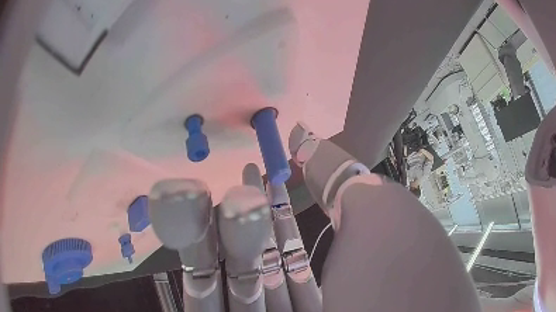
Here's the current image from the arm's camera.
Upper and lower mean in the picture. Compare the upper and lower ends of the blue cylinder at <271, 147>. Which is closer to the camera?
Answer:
The lower end
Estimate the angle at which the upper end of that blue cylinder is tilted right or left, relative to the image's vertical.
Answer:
Left by 16°
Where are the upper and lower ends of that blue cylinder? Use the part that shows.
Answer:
<261, 109> and <282, 183>
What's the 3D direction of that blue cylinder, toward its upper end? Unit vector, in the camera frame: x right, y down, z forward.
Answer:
x=-0.32, y=-0.88, z=0.34
